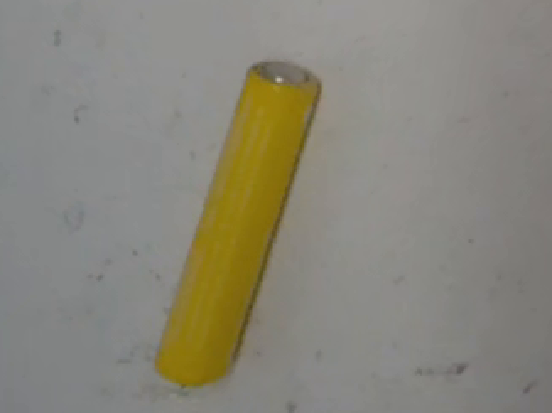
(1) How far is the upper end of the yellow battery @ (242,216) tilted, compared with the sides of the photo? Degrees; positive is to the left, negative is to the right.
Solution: -18
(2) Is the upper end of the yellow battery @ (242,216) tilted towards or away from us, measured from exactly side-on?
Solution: towards
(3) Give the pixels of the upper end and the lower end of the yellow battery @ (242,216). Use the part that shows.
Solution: (291,63) and (189,386)
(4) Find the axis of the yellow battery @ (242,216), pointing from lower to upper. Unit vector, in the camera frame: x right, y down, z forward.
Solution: [0.24, -0.90, -0.35]
